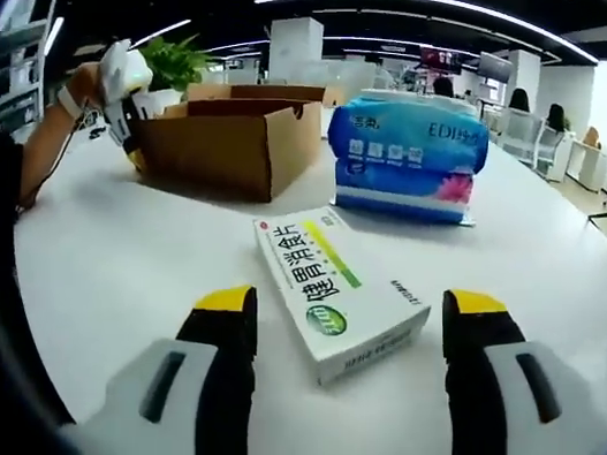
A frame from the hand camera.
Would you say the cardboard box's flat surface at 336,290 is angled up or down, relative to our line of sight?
Up
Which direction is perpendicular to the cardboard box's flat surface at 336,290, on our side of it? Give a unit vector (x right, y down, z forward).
[-0.03, -0.82, -0.57]
